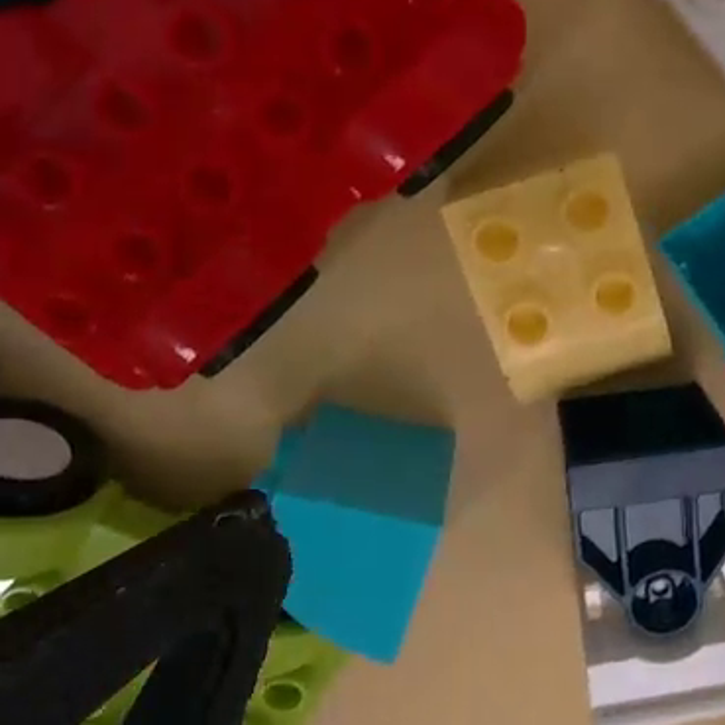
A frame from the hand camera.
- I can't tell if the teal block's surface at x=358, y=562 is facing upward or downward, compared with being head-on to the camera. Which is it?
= down
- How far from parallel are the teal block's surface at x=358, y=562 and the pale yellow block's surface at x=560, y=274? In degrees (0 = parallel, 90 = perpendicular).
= 1 degree
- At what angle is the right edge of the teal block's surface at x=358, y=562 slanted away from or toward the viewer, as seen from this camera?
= toward by 10 degrees
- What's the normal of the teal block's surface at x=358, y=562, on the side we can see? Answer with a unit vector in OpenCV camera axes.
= [-0.16, 0.39, -0.91]
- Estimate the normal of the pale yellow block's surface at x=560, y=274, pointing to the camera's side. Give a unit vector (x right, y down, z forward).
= [-0.15, 0.38, -0.91]
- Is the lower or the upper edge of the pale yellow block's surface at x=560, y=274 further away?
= lower
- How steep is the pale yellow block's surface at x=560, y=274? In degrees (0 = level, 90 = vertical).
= 2 degrees
